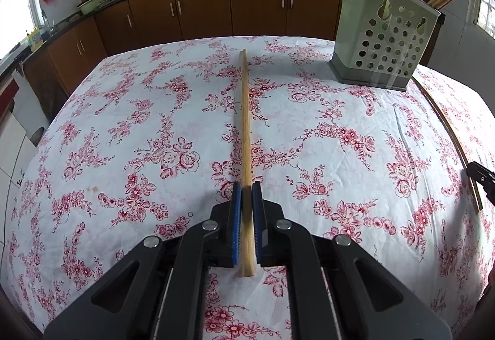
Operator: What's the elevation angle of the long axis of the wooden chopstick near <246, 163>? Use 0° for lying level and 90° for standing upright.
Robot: 0°
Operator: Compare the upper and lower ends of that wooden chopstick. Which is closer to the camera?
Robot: lower
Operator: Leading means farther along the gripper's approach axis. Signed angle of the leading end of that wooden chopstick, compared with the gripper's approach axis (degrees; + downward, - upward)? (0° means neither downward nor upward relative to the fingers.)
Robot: -36
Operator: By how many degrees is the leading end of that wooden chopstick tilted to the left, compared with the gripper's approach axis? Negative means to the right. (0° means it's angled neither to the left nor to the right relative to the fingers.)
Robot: 1
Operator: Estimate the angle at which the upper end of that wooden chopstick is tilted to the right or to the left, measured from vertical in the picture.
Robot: left by 1°
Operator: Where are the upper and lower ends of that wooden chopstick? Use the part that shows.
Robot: <244, 48> and <248, 276>
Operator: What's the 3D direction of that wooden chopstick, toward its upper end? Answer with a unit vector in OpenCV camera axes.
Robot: x=-0.02, y=-0.87, z=0.49
